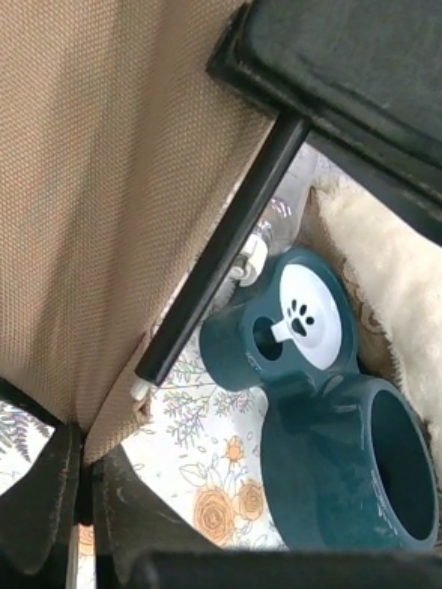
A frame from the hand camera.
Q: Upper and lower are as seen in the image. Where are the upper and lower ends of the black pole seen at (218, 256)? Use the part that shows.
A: (299, 116) and (145, 381)
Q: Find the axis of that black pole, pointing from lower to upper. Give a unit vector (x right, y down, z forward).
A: (0.50, -0.87, -0.05)
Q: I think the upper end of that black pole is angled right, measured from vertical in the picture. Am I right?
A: Yes.
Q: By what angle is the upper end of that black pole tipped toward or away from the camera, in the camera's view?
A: 0°.
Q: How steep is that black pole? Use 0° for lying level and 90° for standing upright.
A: 42°.
